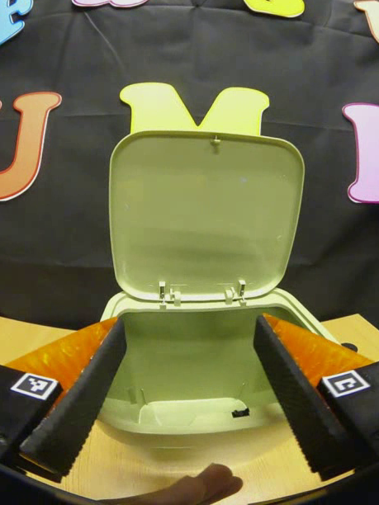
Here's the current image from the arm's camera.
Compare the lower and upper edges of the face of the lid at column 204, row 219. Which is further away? lower
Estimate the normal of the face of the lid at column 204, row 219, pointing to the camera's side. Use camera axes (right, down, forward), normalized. [0.08, 0.43, -0.90]
